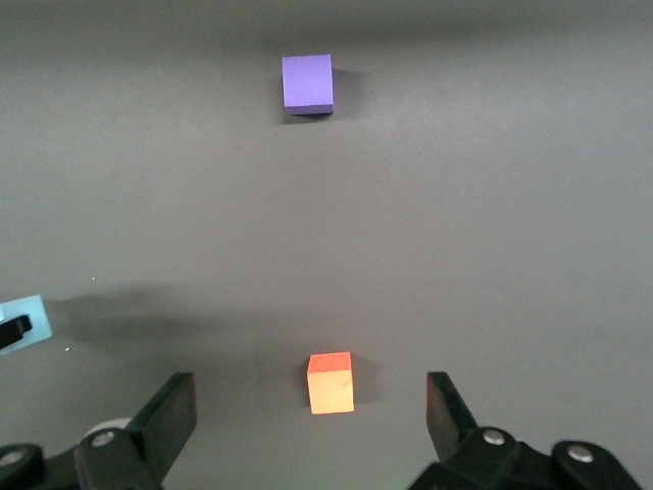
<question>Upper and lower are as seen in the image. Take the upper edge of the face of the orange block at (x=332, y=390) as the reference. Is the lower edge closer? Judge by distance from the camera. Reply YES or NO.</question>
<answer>NO</answer>
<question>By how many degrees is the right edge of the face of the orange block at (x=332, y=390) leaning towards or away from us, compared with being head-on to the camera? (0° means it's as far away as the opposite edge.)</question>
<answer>Towards by 1°</answer>
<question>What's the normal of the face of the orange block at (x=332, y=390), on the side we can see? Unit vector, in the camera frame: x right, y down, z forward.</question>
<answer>(-0.03, 0.10, -0.99)</answer>
